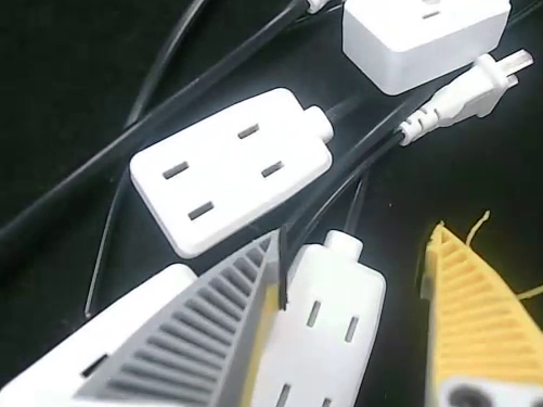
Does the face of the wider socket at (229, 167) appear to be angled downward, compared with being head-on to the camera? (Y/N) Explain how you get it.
Normal (right, down, forward): [0.18, -0.18, -0.97]
Result: N
